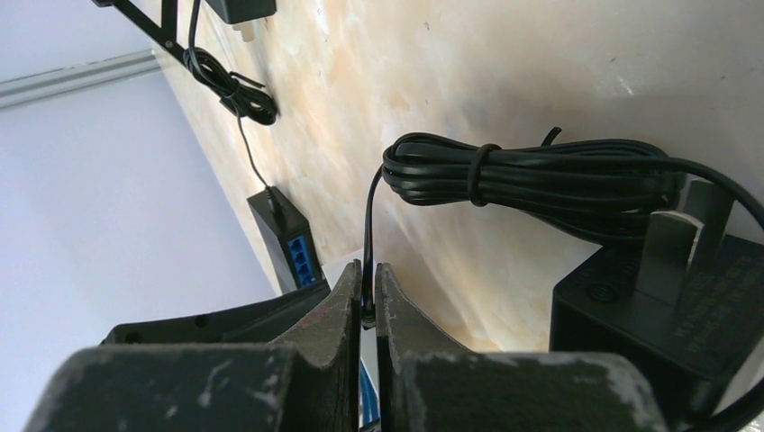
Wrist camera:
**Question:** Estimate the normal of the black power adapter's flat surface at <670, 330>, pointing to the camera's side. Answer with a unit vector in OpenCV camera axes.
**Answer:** (-0.26, -0.80, -0.54)

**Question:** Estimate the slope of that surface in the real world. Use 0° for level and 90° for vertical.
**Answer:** 84°

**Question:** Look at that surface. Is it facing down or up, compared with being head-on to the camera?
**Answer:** Up

